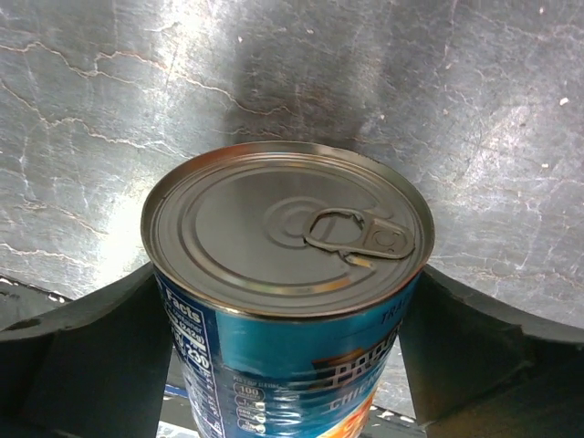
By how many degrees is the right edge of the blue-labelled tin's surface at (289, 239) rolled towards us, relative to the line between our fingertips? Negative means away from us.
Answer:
-2
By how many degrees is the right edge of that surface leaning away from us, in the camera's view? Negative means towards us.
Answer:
2
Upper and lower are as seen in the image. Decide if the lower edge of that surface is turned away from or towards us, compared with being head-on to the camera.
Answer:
Towards
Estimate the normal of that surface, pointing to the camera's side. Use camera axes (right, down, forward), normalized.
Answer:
x=0.03, y=-0.71, z=-0.70
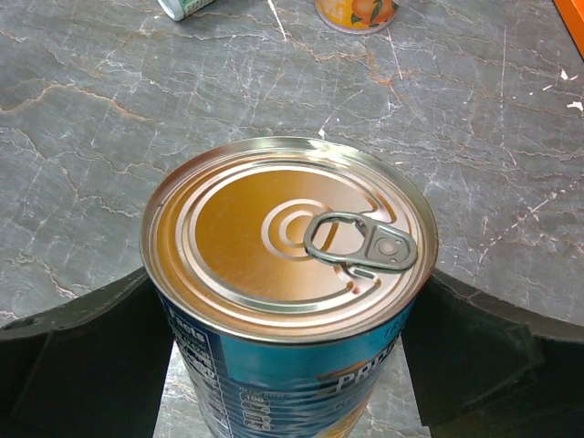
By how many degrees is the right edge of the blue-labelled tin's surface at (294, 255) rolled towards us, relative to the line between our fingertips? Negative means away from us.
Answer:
-2
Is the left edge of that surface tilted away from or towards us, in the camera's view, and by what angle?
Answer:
3° towards
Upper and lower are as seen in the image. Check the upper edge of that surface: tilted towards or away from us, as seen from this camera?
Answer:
Away
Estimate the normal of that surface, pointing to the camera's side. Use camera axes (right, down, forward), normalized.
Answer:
x=0.03, y=-0.60, z=-0.80
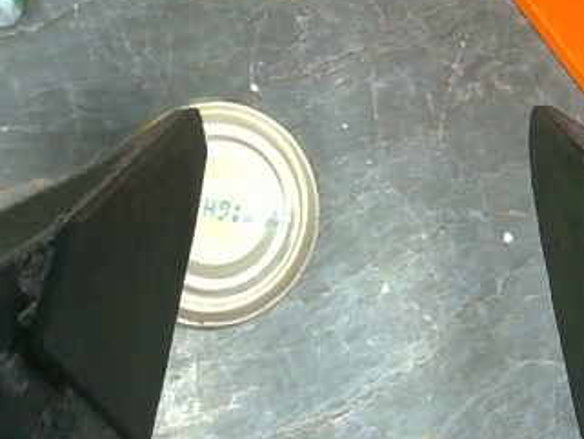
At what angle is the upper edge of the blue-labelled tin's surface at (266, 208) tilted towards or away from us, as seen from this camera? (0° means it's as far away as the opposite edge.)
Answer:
2° away
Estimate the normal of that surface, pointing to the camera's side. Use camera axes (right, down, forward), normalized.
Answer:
x=0.35, y=-0.02, z=-0.94
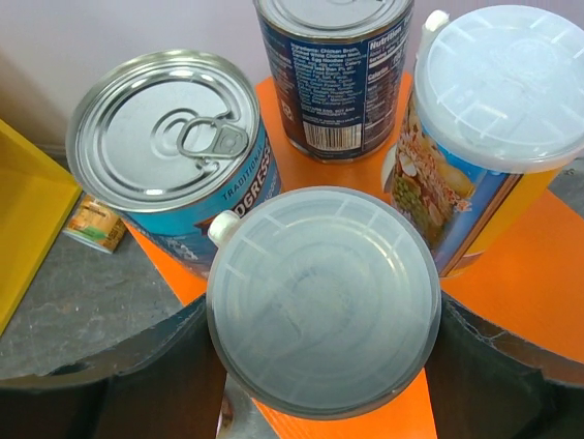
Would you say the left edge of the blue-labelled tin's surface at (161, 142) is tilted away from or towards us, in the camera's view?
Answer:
Away
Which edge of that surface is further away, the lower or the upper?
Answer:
Upper
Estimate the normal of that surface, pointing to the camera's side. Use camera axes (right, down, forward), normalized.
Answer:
x=-0.12, y=-0.42, z=-0.90
